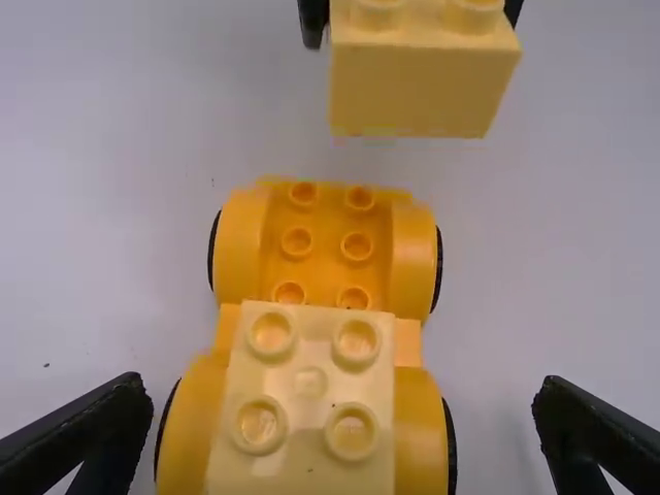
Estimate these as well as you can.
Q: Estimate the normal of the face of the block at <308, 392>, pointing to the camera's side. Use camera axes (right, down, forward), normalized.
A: [0.03, -0.53, -0.85]
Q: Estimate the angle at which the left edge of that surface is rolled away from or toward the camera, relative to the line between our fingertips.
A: 3 deg toward
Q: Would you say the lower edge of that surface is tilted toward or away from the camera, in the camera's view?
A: Toward
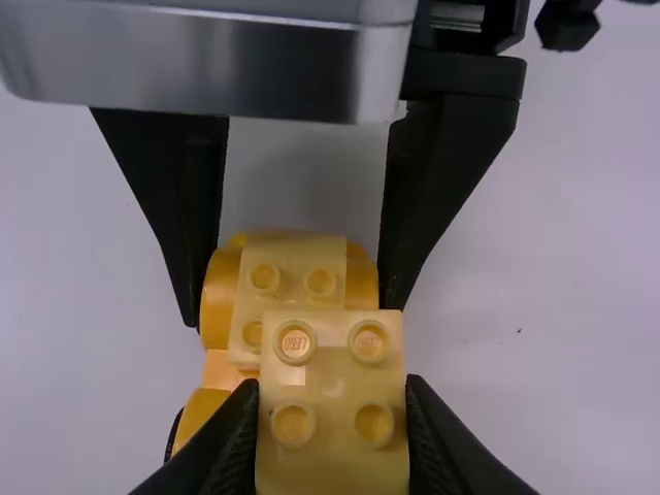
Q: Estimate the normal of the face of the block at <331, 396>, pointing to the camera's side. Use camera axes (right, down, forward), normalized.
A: [0.02, -0.34, -0.94]
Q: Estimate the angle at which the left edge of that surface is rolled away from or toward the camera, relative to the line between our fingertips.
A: 2 deg toward
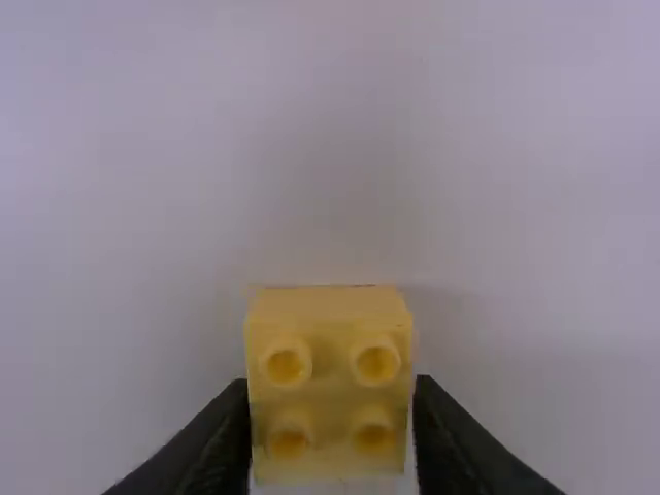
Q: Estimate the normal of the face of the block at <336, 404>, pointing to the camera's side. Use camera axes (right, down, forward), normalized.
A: [0.03, 0.22, -0.98]
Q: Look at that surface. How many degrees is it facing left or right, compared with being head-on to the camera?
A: 3 deg right
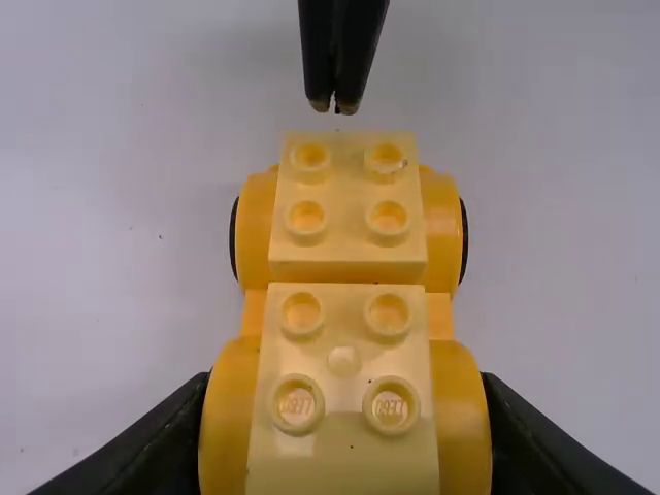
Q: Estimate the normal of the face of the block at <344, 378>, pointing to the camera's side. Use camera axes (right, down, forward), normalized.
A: [-0.05, -0.45, -0.89]
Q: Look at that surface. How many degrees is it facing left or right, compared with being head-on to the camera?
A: 1 deg left
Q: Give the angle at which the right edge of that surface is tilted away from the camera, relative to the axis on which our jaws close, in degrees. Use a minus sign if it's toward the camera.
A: -2
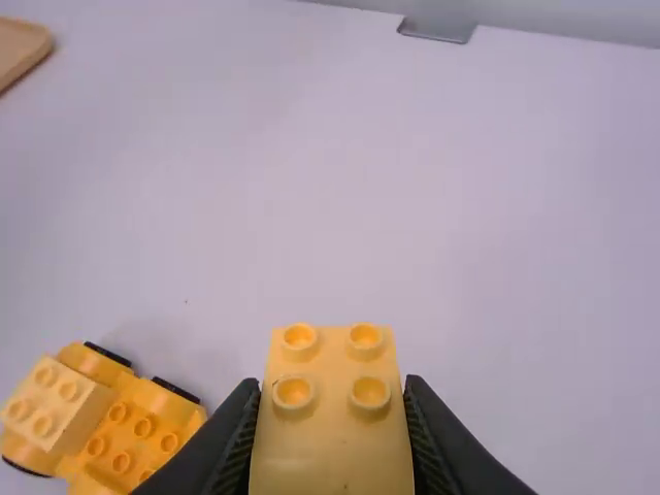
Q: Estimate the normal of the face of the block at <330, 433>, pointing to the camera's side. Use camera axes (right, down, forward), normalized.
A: [0.03, -0.74, -0.67]
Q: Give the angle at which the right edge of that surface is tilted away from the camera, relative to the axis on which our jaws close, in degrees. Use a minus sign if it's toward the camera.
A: 3
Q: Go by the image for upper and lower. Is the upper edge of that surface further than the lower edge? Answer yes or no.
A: Yes
